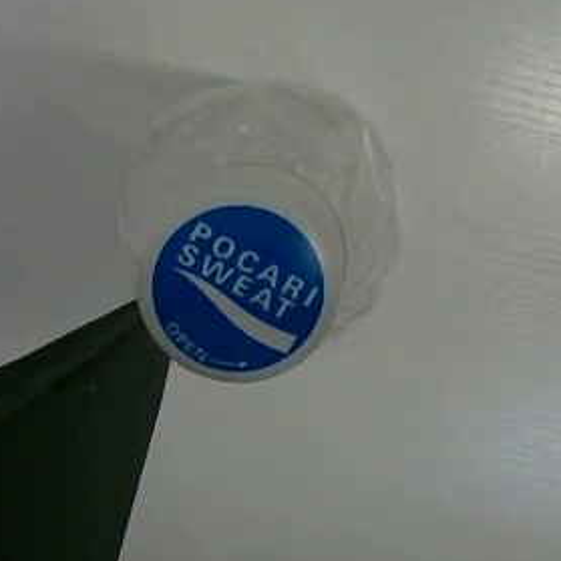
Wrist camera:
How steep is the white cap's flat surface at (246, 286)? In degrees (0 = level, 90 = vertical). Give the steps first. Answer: Normal (right, down, forward): x=-0.09, y=0.17, z=-0.98
Up: x=-0.09, y=0.24, z=-0.97
Result: 4°
